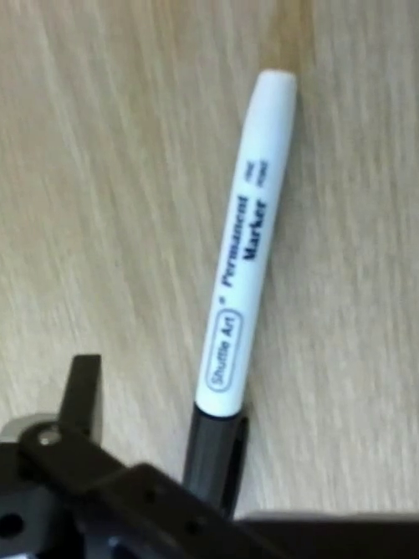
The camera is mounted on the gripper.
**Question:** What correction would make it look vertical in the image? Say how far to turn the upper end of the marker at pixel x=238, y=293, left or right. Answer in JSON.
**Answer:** {"turn": "left", "degrees": 10}

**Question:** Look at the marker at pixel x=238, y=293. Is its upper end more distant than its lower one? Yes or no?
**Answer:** no

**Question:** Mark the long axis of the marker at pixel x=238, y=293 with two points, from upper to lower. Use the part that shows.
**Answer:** x=277, y=70 and x=200, y=510

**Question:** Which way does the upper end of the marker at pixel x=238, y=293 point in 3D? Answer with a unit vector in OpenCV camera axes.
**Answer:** [0.14, -0.91, -0.38]

